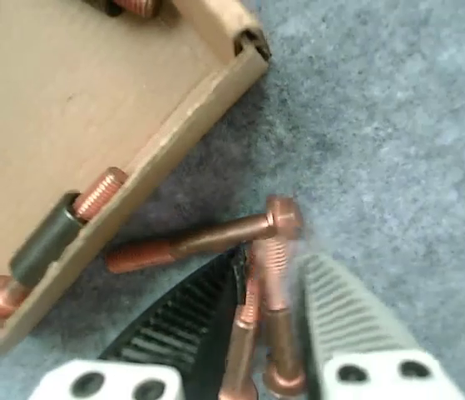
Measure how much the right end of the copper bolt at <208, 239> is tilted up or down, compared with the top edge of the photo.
15 deg up
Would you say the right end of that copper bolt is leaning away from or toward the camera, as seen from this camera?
toward
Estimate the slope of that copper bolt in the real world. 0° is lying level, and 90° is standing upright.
4 deg
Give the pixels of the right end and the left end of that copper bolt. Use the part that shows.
<300, 214> and <107, 266>
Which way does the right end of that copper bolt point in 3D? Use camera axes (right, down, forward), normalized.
(0.92, -0.26, -0.30)
